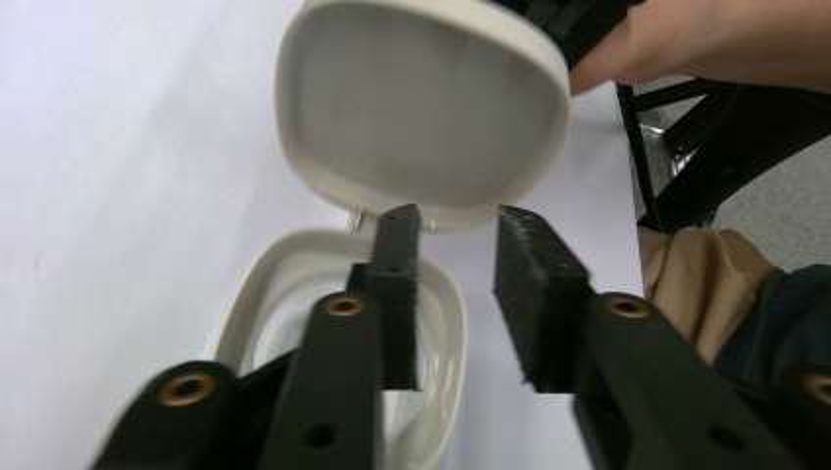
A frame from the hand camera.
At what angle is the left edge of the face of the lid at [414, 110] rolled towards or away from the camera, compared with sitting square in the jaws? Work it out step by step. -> Normal (right, down, forward): [-0.19, 0.82, -0.55]
Line between the fingertips: [1.00, 0.00, 0.00]
Result: 11° away.
